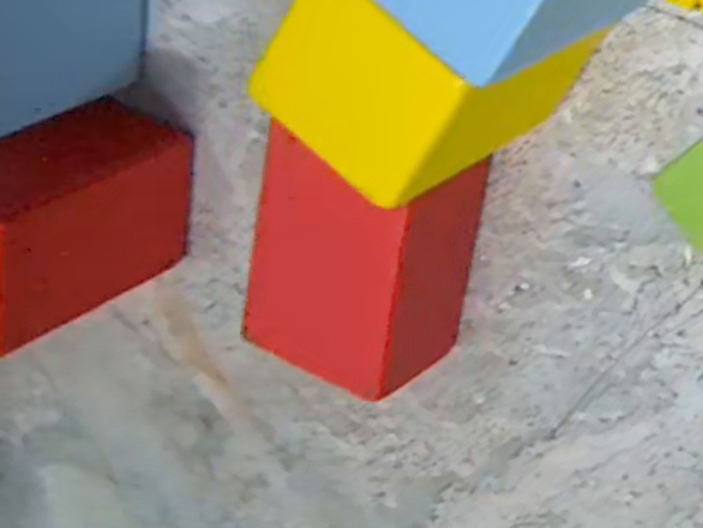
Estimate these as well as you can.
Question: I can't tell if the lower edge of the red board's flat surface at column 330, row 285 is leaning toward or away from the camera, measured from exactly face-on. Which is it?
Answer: away

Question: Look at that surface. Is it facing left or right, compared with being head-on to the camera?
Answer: left

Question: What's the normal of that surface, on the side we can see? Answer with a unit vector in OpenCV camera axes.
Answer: x=-0.69, y=0.47, z=-0.55

